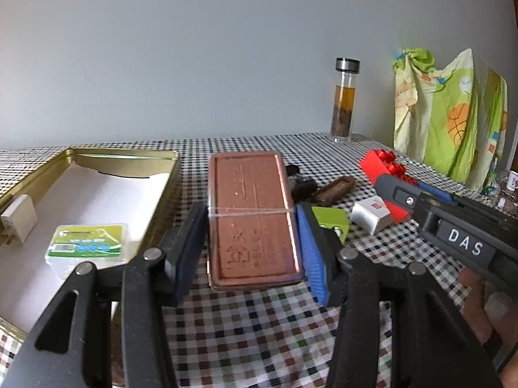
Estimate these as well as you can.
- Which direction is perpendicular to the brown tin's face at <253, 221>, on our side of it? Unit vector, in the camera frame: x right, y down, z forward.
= x=0.04, y=-0.52, z=-0.86
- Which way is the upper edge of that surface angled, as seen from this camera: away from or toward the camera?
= Away.
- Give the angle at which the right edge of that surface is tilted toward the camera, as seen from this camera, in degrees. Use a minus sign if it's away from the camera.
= -1
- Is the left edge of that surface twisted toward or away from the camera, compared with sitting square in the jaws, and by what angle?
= 0°.
